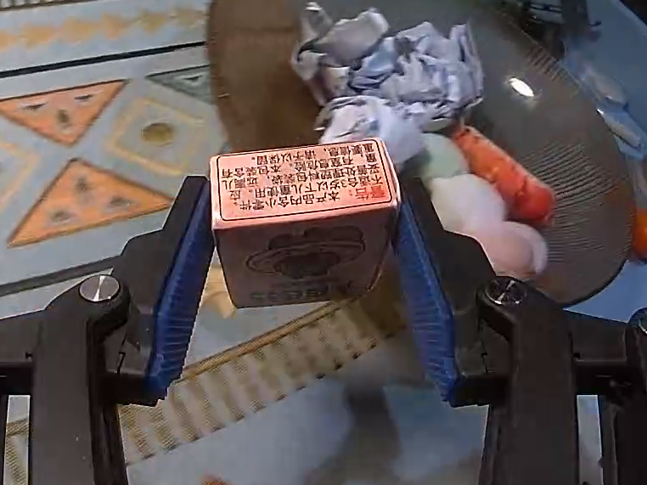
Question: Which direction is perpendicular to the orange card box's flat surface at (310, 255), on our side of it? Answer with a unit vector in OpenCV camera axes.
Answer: [0.17, 0.85, -0.50]

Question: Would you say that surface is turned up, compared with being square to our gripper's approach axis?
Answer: no

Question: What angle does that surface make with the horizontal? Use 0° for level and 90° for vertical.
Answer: 87°

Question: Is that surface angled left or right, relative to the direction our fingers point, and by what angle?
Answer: right by 8°

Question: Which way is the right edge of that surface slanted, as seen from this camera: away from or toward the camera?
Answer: away from the camera

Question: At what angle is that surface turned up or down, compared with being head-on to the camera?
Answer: down by 61°

